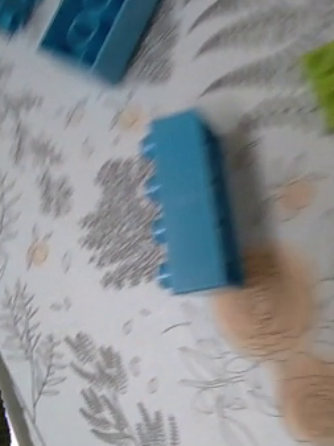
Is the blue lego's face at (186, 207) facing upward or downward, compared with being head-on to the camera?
up
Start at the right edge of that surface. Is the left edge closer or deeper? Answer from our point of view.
deeper
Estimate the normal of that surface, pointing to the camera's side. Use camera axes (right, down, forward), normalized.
(-0.36, -0.14, -0.92)
